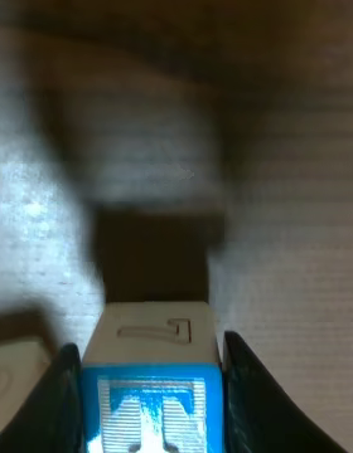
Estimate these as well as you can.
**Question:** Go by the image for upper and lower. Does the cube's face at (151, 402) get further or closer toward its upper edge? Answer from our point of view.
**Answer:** closer

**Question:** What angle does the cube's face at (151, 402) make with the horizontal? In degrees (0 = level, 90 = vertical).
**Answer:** 26°

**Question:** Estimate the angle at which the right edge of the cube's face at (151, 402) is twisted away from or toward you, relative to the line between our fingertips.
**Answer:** 5° toward me

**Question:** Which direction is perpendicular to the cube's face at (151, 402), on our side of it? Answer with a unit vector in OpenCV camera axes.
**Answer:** (0.00, 0.14, -0.99)

